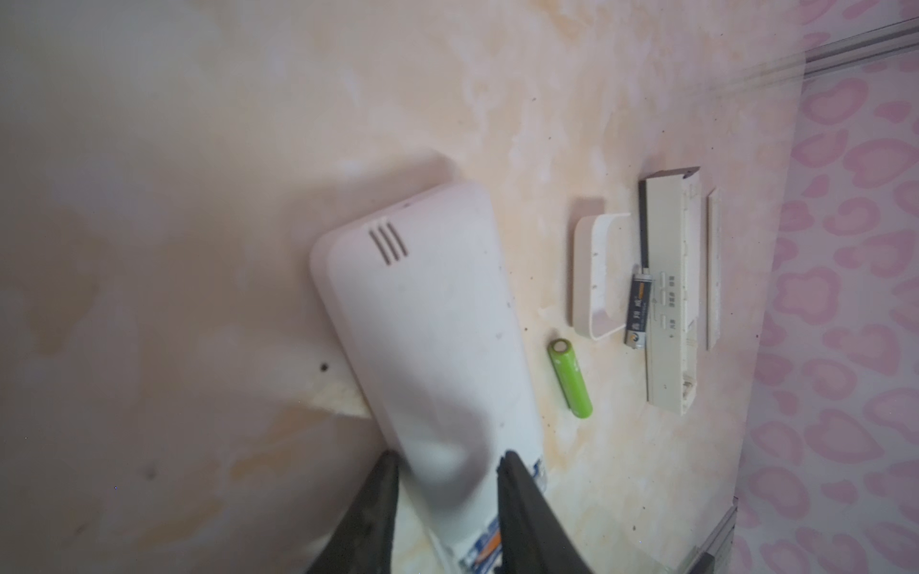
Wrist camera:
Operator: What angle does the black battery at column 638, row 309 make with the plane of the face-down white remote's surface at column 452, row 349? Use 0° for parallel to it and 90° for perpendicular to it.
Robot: 2 degrees.
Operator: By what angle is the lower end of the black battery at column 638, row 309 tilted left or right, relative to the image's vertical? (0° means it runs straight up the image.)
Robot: Left by 6 degrees.
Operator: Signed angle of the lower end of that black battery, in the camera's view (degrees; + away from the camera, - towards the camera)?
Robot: 3
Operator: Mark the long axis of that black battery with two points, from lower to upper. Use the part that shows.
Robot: column 633, row 349 and column 642, row 269
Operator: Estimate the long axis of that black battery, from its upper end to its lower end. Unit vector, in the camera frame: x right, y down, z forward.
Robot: (-0.09, 0.99, 0.05)
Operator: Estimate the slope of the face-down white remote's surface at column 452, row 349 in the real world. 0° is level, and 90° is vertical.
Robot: 4 degrees.
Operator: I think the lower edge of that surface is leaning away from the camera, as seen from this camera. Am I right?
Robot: Yep.
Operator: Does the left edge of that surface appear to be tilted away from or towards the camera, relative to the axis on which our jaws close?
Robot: Towards.
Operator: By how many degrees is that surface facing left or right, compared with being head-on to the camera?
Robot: Right by 37 degrees.
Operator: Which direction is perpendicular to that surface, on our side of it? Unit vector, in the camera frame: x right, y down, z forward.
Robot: (0.60, 0.12, -0.79)
